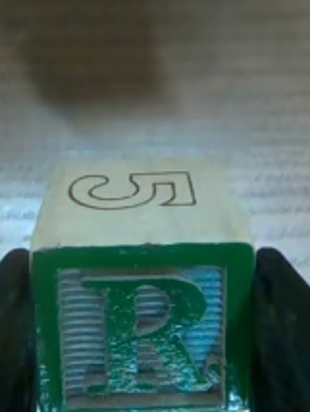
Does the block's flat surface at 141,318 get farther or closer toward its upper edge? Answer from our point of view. Closer
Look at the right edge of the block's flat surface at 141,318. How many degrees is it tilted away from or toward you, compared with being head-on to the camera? 1° away
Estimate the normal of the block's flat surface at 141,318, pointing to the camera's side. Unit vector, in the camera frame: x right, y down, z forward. (0.04, 0.42, -0.91)
